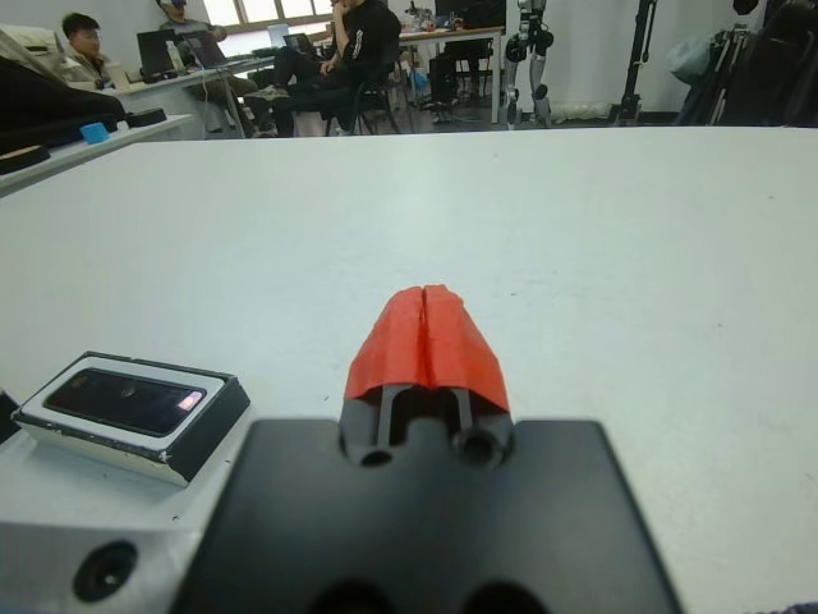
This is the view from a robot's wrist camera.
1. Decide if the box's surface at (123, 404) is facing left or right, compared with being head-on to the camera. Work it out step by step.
Normal (right, down, forward): [-0.12, -0.81, -0.57]
Result: Left
